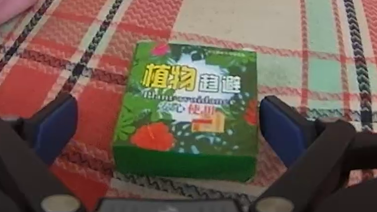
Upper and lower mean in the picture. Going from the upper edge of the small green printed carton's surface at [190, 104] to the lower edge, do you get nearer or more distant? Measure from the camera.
Nearer
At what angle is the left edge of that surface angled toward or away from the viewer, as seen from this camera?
0 deg
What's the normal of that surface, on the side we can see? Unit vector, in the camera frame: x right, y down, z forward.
[0.00, -0.52, -0.85]
